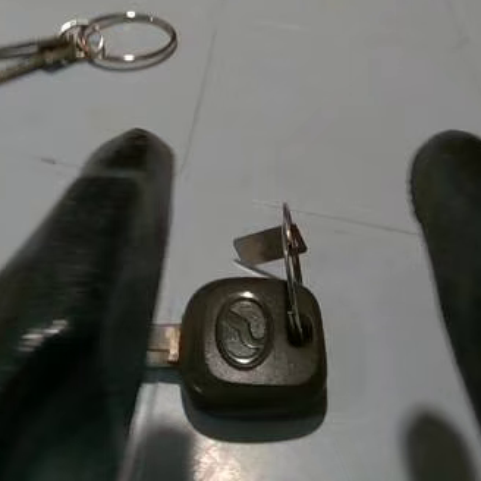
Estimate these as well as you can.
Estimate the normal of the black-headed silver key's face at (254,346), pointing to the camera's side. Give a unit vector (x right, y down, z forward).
x=-0.03, y=-0.62, z=-0.79
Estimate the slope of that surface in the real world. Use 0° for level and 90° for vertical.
4°
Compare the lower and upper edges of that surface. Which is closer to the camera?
the lower edge
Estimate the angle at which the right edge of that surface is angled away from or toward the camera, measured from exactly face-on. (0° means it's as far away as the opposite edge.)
1° toward the camera
